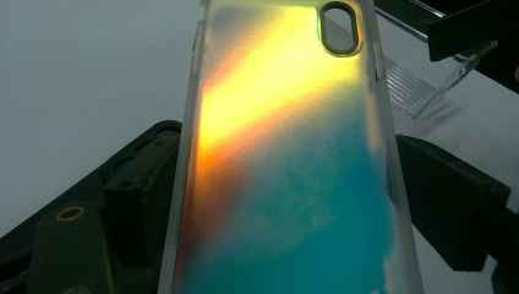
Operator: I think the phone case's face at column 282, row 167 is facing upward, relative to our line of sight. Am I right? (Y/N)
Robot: Y
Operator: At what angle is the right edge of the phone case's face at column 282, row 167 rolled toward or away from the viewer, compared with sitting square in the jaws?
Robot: 0 degrees
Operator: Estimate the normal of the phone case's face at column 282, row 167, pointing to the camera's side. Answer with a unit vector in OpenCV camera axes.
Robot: (0.00, -0.26, -0.97)
